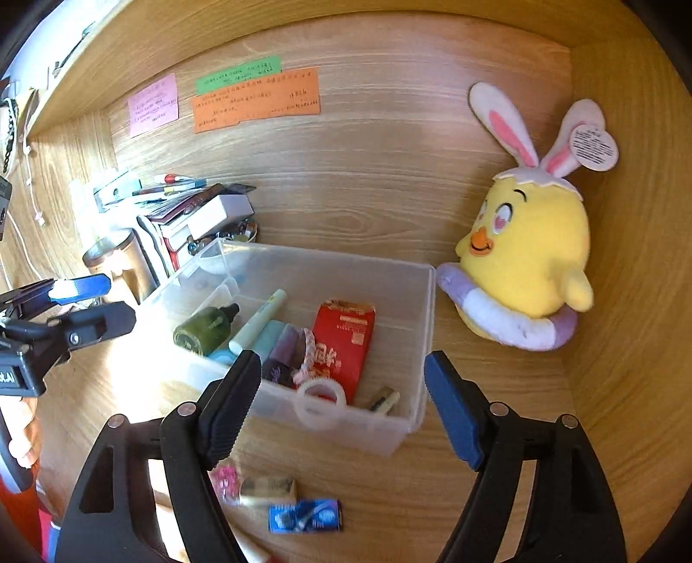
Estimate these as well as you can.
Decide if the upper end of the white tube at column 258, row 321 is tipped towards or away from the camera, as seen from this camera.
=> Away from the camera.
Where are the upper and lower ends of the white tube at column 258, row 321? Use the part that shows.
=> column 284, row 291 and column 232, row 352
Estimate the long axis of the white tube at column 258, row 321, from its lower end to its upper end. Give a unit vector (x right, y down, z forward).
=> x=0.21, y=-0.42, z=0.88
